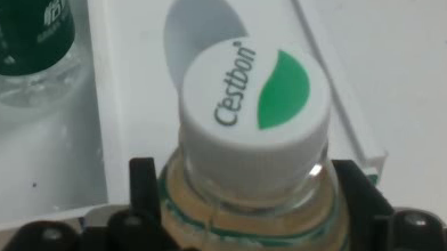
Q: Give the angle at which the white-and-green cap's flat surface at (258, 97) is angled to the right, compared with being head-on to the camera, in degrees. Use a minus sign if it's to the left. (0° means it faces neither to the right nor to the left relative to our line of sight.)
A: 4
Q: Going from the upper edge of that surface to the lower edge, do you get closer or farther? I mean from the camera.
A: closer
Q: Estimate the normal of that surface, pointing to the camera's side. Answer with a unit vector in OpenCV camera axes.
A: [0.02, -0.61, -0.79]
